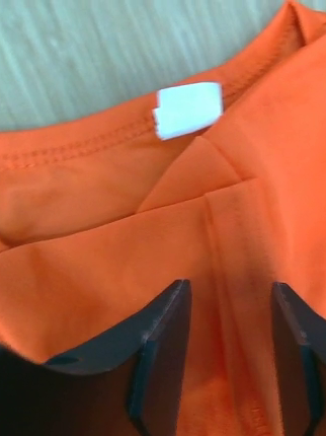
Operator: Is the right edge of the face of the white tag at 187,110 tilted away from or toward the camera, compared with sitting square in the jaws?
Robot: away
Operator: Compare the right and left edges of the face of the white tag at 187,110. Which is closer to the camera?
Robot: left
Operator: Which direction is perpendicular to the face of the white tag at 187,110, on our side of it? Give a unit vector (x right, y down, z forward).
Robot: [0.20, 0.14, -0.97]
